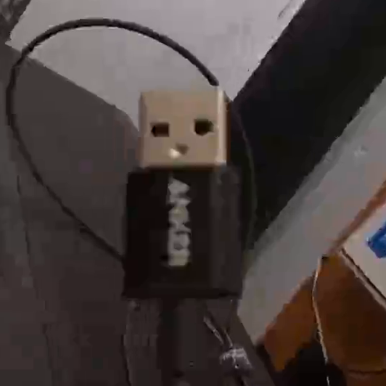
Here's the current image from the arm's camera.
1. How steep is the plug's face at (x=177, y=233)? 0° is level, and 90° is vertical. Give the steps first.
Normal (right, down, forward): [-0.17, -0.31, -0.94]
Up: [0.57, -0.78, -0.25]
Result: 67 degrees
